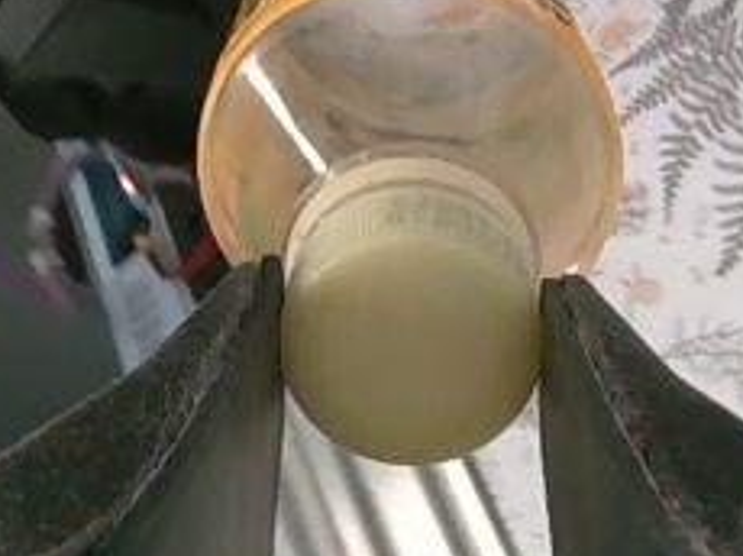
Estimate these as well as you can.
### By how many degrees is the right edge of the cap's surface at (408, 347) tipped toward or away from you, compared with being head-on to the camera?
1 degree away from me

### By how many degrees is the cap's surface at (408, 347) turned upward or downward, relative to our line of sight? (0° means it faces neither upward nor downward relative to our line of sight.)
26 degrees downward

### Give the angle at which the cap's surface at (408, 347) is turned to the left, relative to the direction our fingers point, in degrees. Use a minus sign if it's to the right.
-3

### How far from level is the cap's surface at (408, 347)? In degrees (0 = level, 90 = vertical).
52 degrees

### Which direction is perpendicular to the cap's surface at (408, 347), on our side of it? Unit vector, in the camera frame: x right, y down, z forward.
x=-0.01, y=0.39, z=-0.92

